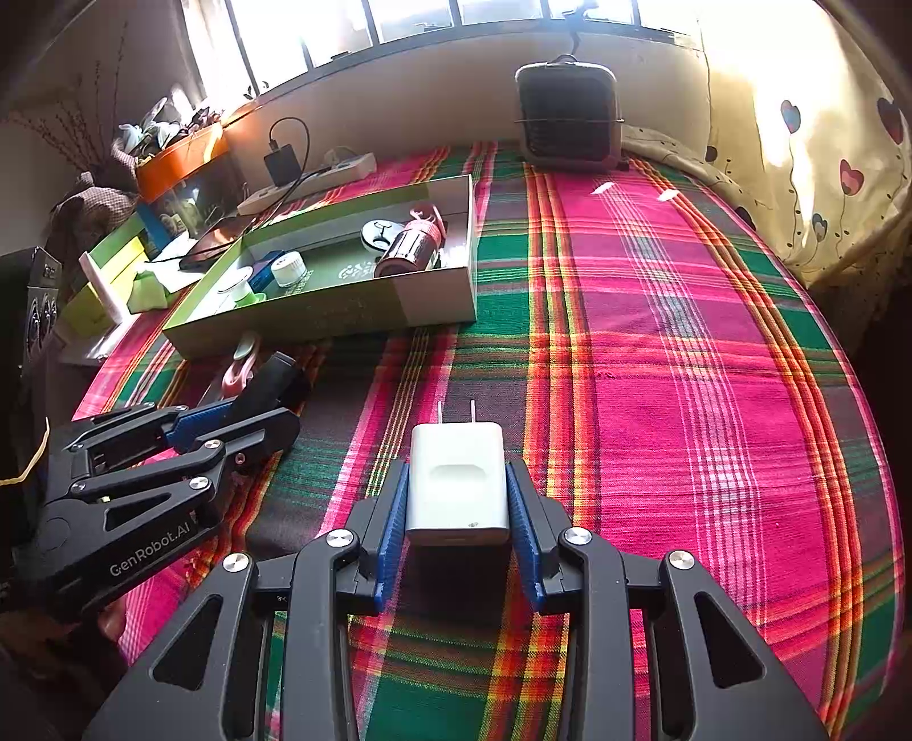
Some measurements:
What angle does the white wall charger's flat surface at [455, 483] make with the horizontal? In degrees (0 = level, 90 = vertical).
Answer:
8 deg
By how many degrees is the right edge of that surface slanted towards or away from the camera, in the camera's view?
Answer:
Towards the camera by 2 deg
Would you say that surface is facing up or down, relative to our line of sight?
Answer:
Up
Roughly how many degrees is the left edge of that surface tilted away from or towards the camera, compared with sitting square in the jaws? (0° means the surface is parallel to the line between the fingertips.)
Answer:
Away from the camera by 2 deg
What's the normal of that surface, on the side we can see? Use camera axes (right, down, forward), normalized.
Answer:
[-0.03, -0.65, -0.76]
